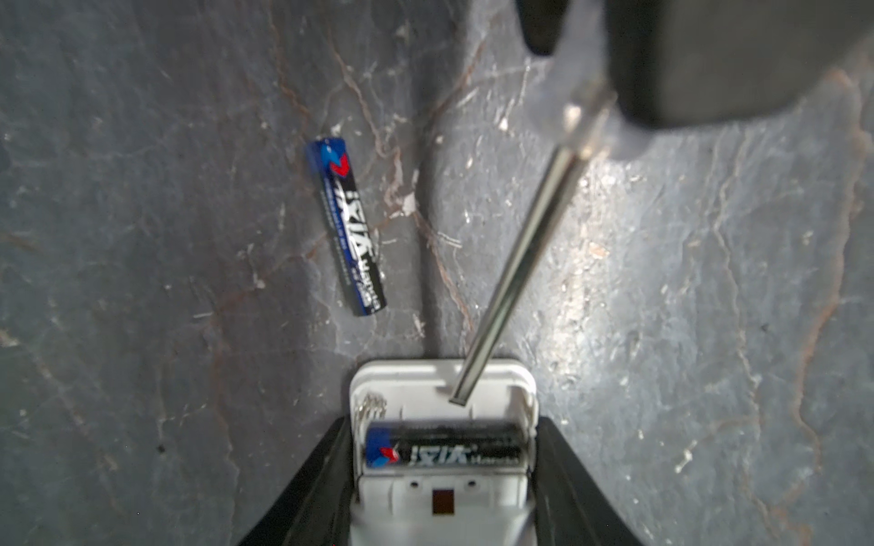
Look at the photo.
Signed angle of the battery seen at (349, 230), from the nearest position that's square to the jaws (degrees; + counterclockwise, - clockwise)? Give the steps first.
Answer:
Ends: upper (326, 138); lower (371, 313)
Axis, lower to upper (right, down, forward): [-0.22, -0.95, -0.23]
Fingers: [0.00, -0.47, 0.88]
Result: 13
